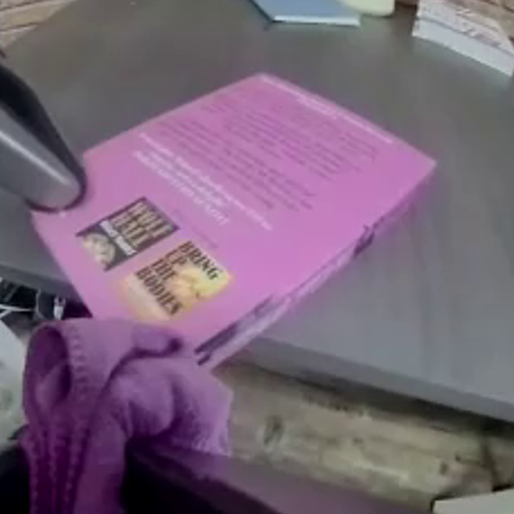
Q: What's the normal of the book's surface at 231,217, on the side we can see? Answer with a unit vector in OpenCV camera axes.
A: (0.18, -0.61, -0.77)
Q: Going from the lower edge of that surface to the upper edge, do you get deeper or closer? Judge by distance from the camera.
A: deeper
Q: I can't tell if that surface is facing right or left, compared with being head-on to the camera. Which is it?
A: right
